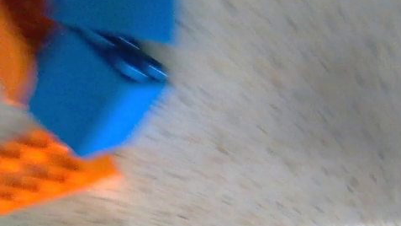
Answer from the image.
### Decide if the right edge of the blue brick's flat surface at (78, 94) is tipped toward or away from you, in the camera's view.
toward

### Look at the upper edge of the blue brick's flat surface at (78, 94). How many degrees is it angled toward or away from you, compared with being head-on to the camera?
7 degrees toward

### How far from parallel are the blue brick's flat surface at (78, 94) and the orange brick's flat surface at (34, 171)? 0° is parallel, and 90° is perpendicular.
1 degree

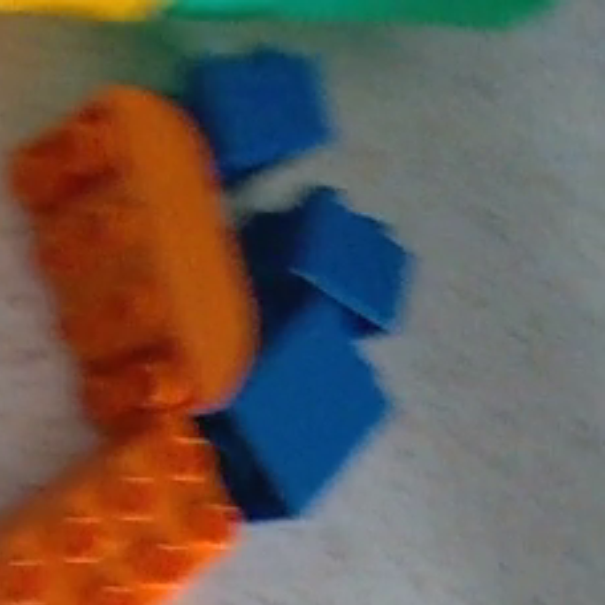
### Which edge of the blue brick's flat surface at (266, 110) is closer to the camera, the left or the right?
left

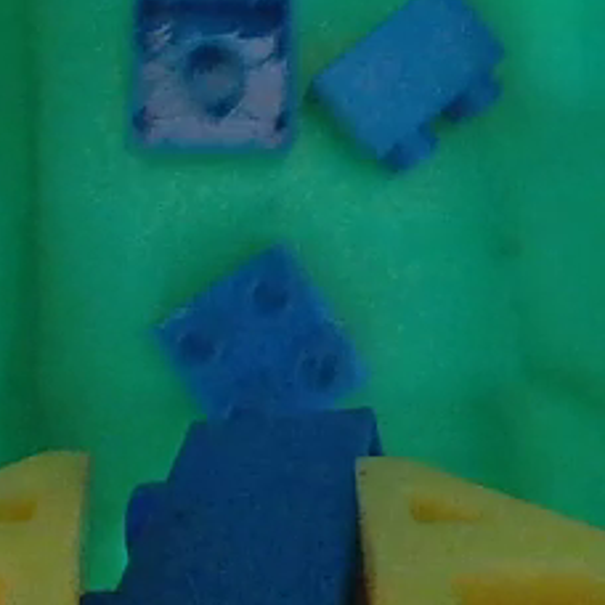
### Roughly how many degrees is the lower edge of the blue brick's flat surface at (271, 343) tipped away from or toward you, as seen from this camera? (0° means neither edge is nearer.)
3 degrees away

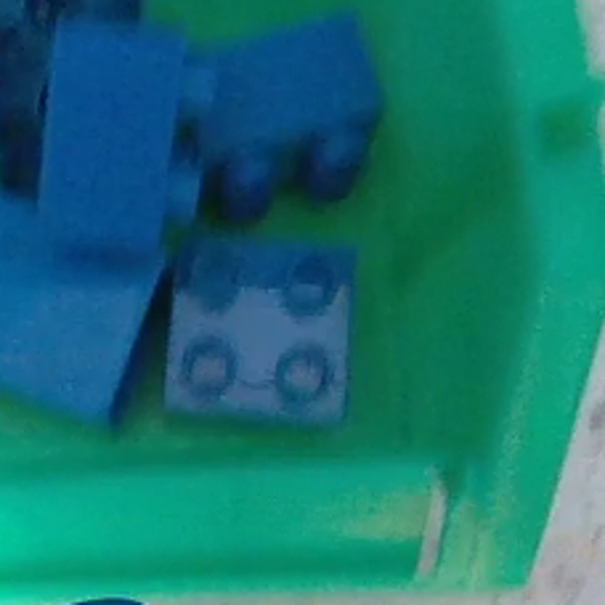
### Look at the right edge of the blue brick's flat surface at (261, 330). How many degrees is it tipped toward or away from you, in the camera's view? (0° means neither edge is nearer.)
4 degrees away

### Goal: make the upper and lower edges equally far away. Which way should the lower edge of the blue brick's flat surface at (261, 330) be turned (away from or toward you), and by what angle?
turn it 8 degrees away from me

